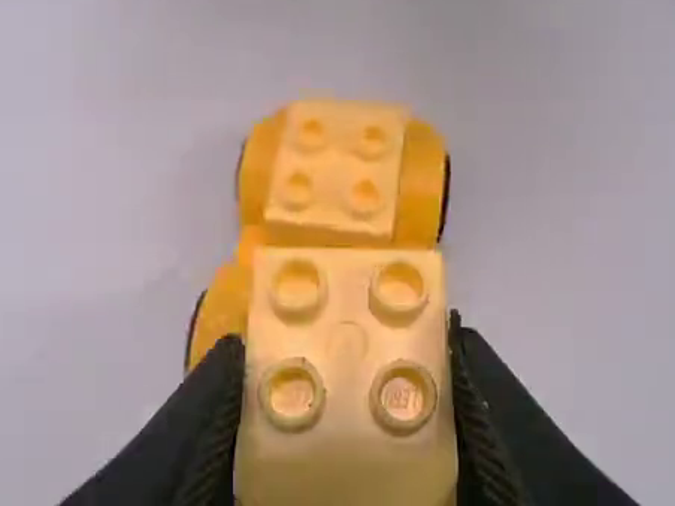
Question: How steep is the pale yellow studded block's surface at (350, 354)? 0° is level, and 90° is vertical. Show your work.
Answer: Normal (right, down, forward): (-0.02, -0.37, -0.93)
Up: (-0.03, -0.36, -0.93)
Result: 1°.

